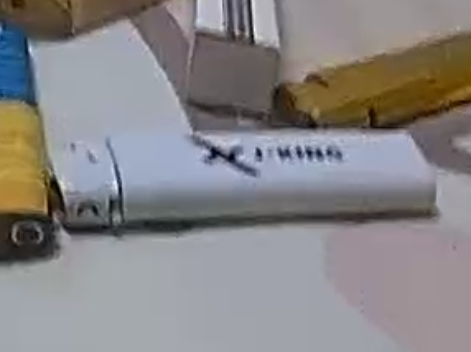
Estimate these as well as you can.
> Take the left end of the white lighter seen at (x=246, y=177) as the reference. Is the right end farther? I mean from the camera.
yes
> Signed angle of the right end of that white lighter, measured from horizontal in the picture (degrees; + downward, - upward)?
-3
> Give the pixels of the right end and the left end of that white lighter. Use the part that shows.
(x=435, y=170) and (x=56, y=191)
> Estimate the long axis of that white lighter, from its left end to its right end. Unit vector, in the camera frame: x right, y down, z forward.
[0.96, -0.07, 0.28]
